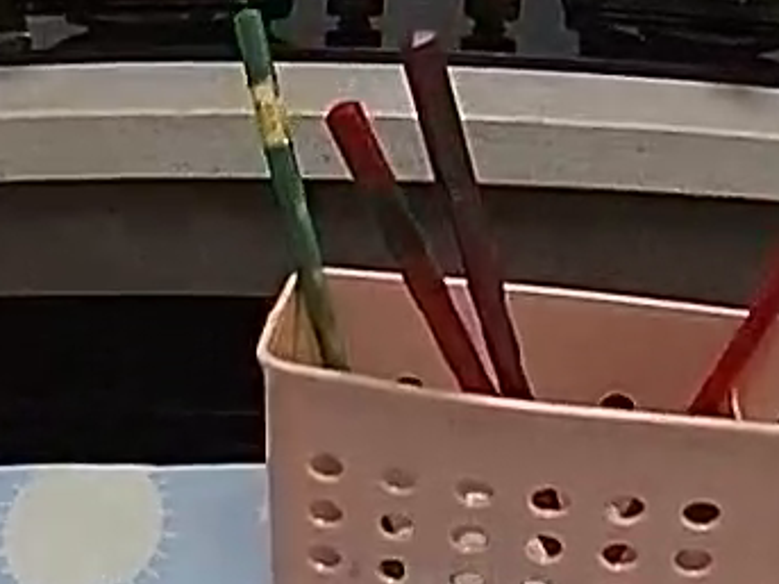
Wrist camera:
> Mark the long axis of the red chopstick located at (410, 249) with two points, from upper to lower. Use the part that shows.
(339, 101) and (481, 398)
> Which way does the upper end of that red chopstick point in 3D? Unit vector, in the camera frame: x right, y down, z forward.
[-0.40, -0.79, -0.46]
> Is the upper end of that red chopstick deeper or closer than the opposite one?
closer
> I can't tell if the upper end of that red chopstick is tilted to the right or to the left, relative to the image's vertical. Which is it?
left
